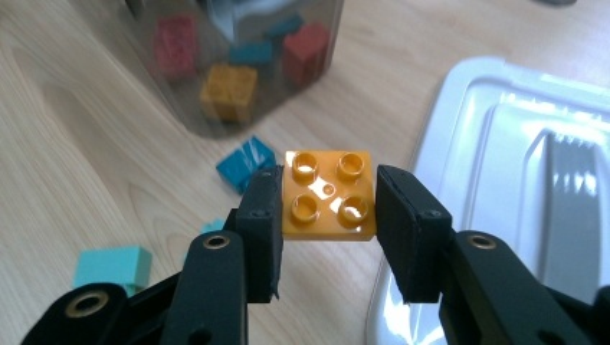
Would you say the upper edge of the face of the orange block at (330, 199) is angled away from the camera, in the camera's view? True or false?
True

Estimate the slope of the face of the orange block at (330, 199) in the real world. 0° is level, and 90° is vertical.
5 degrees

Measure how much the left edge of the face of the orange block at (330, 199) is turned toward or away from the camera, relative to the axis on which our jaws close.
Toward the camera by 3 degrees

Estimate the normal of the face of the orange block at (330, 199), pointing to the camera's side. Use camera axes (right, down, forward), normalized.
(0.06, -0.43, -0.90)

